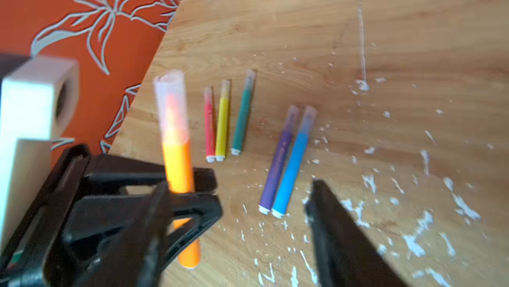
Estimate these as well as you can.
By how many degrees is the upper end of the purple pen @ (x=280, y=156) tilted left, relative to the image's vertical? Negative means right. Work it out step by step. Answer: Ends: upper (x=295, y=106); lower (x=263, y=213)
Result: -17
